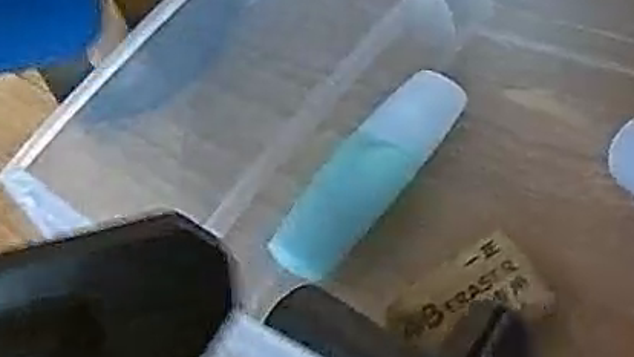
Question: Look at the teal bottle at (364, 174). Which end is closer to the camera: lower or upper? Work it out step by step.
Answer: Ends: upper (450, 76); lower (282, 273)
Axis, lower to upper (right, down, forward): x=0.66, y=-0.72, z=0.22
Result: lower

